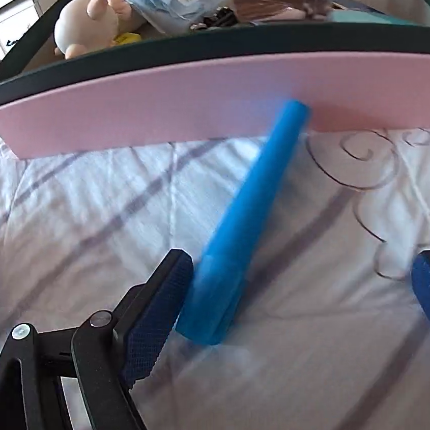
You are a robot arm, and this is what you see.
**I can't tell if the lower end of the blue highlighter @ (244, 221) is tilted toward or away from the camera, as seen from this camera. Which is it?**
Toward.

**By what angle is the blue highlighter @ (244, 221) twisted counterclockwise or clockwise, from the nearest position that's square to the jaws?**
Clockwise by 26°.

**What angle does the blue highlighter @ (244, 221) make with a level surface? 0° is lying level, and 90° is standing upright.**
4°.

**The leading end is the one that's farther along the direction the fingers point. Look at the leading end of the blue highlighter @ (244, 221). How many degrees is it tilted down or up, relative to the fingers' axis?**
Up by 44°.

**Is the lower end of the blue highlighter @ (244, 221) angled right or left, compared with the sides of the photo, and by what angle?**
Left by 24°.

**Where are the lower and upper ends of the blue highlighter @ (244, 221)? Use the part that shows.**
(194, 341) and (299, 102)

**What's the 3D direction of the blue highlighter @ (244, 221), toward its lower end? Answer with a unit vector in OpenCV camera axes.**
(-0.42, 0.86, -0.27)

